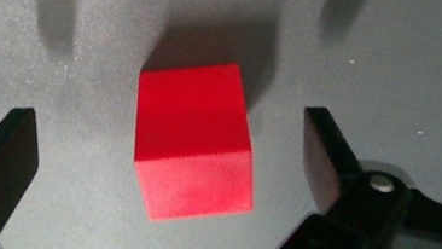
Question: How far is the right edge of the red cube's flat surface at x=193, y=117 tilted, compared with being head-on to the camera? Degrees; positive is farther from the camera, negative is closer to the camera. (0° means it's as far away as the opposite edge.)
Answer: -6

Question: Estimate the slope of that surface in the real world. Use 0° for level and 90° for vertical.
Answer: 90°

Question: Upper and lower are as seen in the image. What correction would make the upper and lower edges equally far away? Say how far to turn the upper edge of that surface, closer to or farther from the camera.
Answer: Turn it closer to the camera by 37°

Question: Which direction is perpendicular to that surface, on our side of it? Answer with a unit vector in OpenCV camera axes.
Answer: x=-0.05, y=-0.59, z=-0.80

